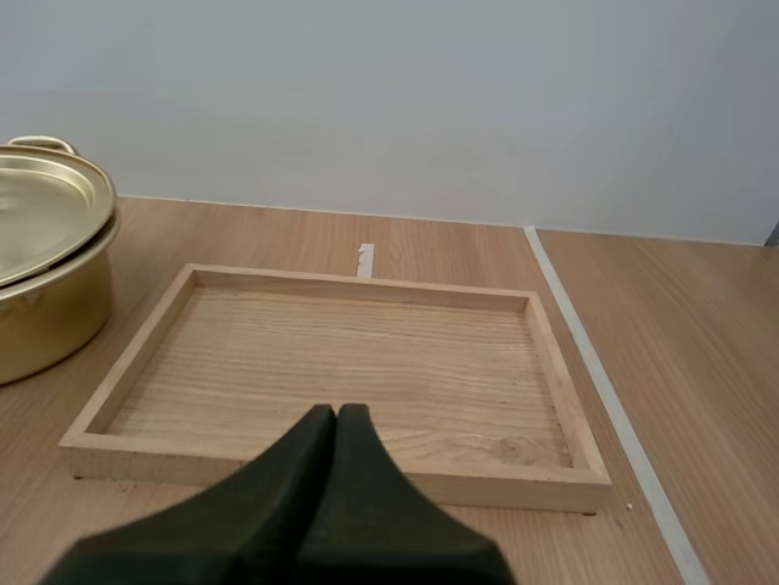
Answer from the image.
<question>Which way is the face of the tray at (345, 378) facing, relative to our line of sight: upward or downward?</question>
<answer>upward</answer>
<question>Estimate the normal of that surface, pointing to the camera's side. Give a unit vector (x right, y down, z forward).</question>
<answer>(0.08, -0.81, -0.59)</answer>
